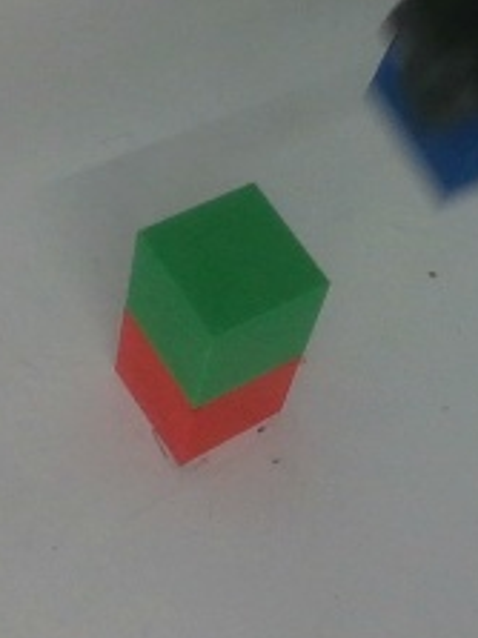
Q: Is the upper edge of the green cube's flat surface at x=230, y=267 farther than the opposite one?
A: Yes
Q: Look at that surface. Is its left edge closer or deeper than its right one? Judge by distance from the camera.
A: Closer
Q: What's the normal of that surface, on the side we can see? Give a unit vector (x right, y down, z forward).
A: x=0.17, y=-0.46, z=-0.87
